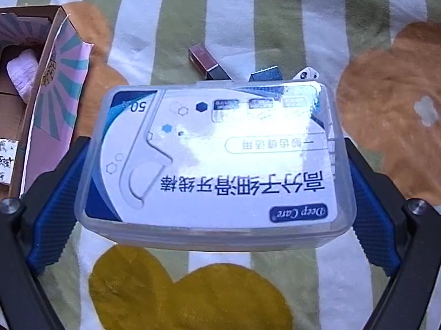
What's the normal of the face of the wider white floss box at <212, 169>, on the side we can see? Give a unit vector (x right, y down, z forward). x=-0.09, y=-0.34, z=-0.94
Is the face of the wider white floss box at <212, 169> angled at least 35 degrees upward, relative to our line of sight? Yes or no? no
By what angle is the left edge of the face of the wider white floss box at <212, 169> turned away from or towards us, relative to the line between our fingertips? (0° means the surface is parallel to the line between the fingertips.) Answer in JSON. {"direction": "away", "degrees": 7}
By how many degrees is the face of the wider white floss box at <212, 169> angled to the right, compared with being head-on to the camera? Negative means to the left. -7
